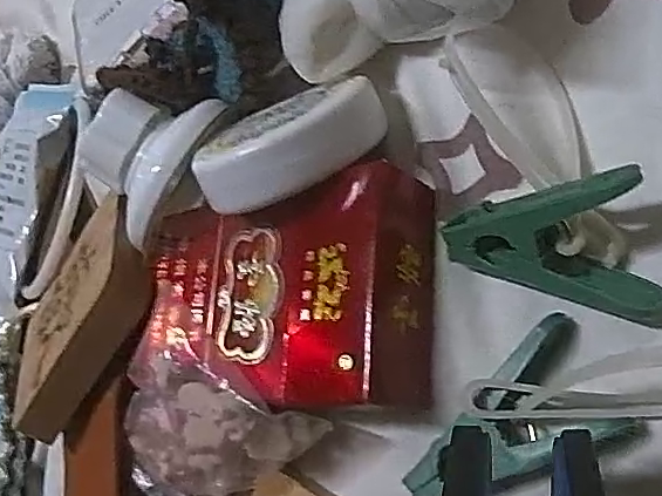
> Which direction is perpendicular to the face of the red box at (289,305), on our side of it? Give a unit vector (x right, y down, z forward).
[-0.64, -0.26, -0.72]
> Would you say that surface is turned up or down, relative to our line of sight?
up
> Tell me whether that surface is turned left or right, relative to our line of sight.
left
